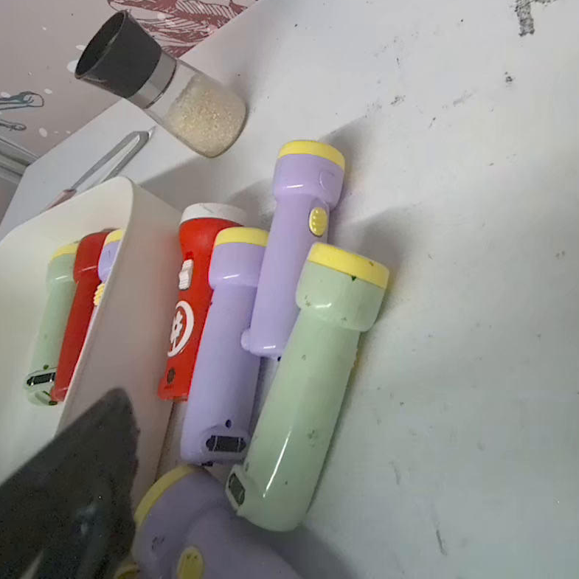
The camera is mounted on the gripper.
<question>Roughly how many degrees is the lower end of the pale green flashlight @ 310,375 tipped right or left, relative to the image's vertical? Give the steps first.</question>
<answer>Ends: lower 260,526; upper 352,252
Result: 19° left</answer>
